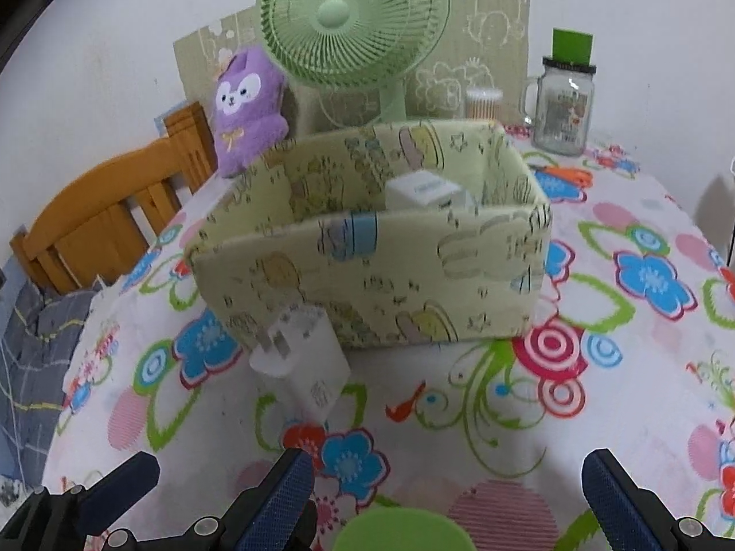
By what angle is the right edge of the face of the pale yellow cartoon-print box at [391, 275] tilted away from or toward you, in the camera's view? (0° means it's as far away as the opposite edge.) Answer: toward me by 1°
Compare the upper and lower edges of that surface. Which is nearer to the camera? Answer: the upper edge
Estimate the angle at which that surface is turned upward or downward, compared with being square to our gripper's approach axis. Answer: downward by 40°
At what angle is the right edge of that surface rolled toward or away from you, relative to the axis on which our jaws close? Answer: away from me by 5°
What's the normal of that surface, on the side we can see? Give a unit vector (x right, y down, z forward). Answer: x=-0.07, y=0.66, z=-0.75
